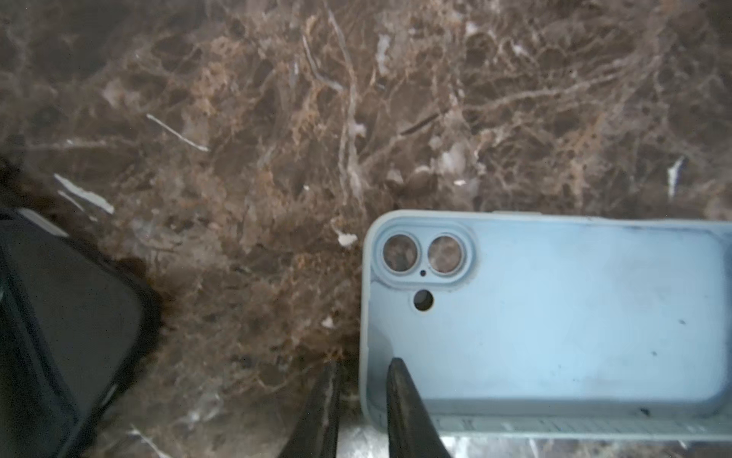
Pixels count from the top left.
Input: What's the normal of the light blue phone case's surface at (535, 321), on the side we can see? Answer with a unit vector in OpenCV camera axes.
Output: x=0.04, y=-0.01, z=-1.00
